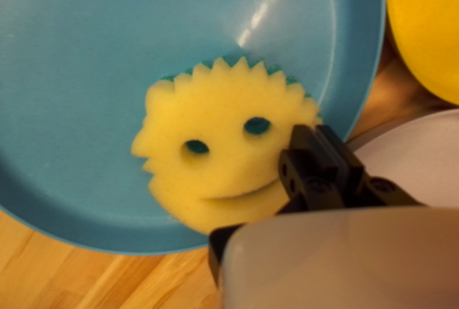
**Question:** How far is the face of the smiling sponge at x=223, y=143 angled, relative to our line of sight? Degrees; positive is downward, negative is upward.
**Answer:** 21

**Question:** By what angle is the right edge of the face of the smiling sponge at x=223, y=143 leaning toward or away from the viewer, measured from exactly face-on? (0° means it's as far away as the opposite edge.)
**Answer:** Away by 5°.

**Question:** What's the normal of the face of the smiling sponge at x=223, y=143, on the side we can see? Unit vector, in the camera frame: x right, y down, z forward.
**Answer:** x=0.09, y=0.40, z=-0.91

